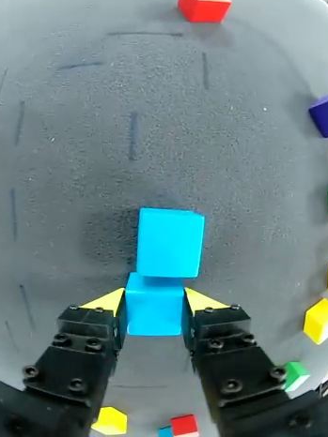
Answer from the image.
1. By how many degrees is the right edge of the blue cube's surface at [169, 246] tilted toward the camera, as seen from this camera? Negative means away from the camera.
-6
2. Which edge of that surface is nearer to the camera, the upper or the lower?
Upper.
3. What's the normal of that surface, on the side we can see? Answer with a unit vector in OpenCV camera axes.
x=0.07, y=0.12, z=-0.99
